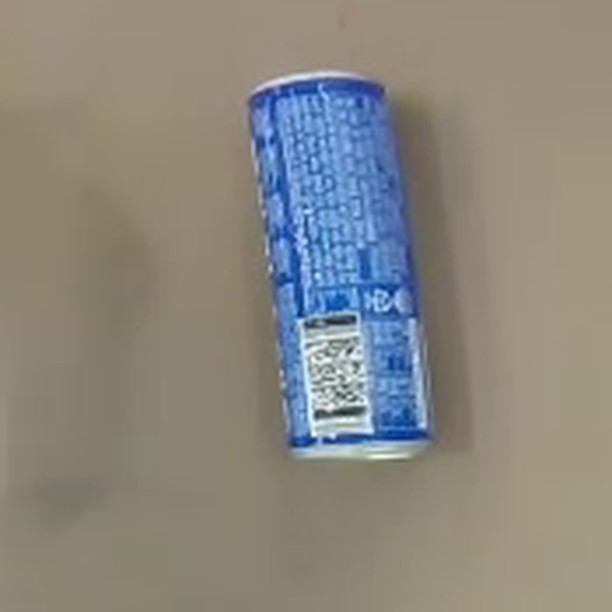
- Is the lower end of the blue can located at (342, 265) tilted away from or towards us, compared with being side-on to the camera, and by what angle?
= towards by 10°
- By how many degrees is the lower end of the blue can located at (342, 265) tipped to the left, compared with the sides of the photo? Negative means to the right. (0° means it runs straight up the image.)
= -7
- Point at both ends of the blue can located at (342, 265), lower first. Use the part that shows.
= (361, 458) and (315, 73)
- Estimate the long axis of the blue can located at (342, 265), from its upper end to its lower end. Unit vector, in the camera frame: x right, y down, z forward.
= (0.09, 0.99, -0.13)
